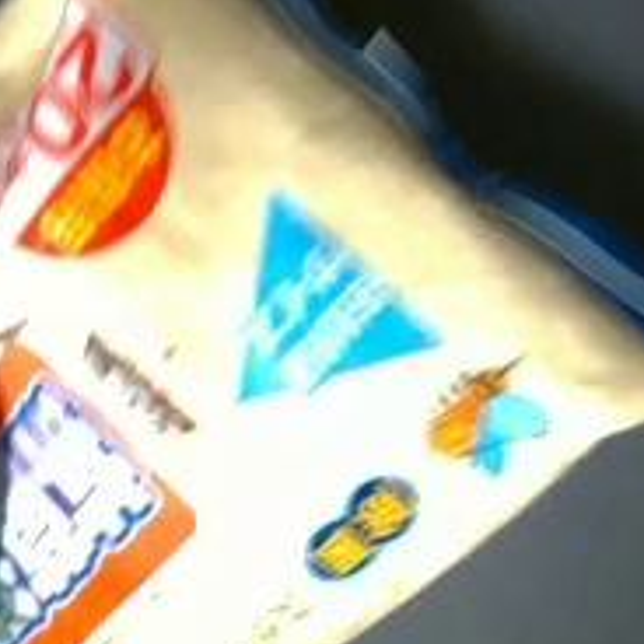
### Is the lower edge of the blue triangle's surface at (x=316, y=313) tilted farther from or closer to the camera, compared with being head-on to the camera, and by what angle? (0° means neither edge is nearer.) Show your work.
Normal (right, down, forward): (0.08, 0.05, -1.00)
Result: 3 deg farther

